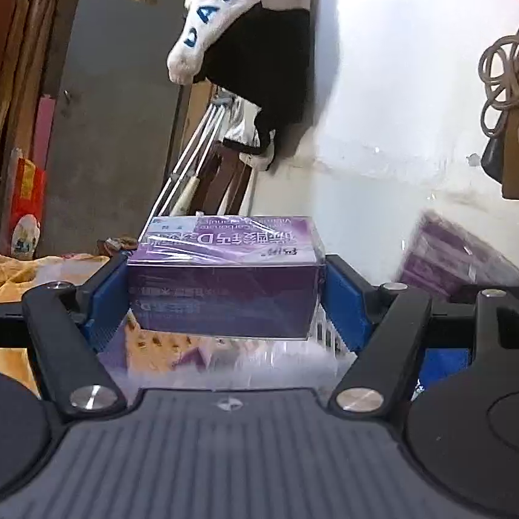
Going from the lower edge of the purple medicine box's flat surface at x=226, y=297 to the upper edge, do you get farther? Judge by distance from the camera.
No

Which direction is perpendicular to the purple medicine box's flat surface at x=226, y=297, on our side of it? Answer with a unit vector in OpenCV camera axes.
x=0.05, y=0.48, z=-0.88

